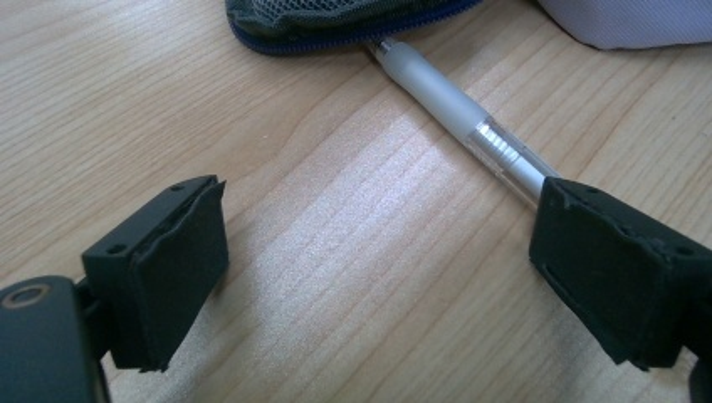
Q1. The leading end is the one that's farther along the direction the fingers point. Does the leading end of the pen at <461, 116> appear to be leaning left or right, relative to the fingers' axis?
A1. Left.

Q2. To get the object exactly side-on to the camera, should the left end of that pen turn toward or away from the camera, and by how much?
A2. Turn it 18° toward the camera.

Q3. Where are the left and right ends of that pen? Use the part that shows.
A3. <375, 39> and <548, 195>

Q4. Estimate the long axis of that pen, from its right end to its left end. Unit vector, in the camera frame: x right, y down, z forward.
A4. (-0.63, -0.72, 0.31)

